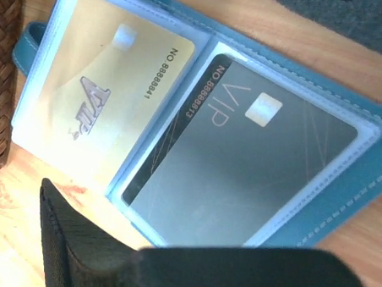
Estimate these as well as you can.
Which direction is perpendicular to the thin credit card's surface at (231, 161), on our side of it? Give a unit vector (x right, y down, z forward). (-0.35, 0.17, -0.92)
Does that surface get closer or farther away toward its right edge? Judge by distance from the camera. closer
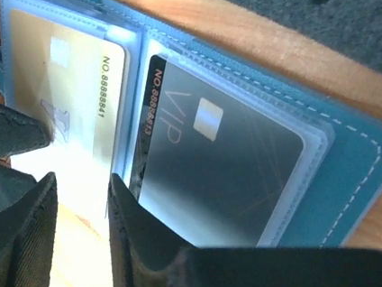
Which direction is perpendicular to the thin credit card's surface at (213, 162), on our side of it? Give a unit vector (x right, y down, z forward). (-0.64, 0.31, -0.70)
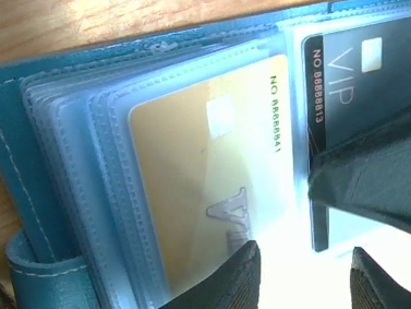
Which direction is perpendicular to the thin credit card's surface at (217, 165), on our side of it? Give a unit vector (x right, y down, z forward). (0.48, 0.32, -0.82)
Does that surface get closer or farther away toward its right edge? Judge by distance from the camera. farther away
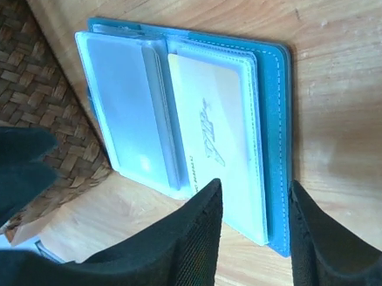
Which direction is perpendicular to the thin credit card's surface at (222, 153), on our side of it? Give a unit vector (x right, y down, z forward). (-0.74, 0.42, -0.53)
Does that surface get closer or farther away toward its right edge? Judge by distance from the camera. closer
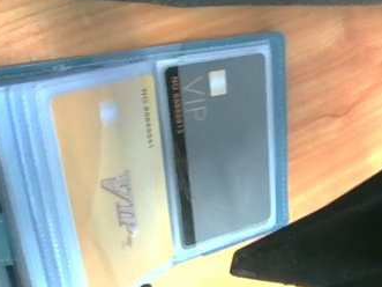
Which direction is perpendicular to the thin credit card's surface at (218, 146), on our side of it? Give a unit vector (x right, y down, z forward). (0.51, 0.16, -0.85)
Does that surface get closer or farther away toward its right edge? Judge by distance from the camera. farther away
